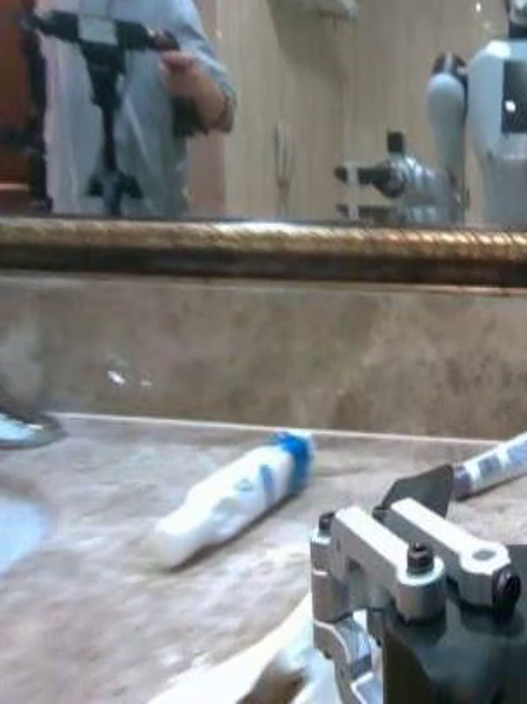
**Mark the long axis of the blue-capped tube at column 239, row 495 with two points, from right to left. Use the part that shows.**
column 313, row 443 and column 153, row 555

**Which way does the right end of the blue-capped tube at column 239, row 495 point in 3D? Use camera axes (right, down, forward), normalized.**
[0.75, -0.28, 0.60]

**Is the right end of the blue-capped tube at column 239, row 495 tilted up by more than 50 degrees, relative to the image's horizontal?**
no

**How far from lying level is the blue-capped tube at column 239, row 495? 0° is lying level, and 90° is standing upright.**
70 degrees

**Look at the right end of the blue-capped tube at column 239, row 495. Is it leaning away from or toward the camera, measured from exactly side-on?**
away

